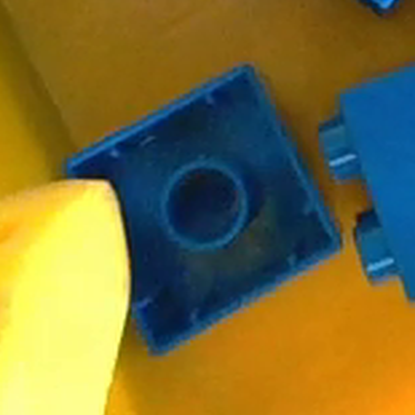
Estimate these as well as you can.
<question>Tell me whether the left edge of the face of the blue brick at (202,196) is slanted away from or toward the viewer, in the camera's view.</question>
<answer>away from the viewer</answer>
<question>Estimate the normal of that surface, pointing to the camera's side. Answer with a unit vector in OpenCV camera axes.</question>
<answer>(-0.15, 0.09, -0.98)</answer>
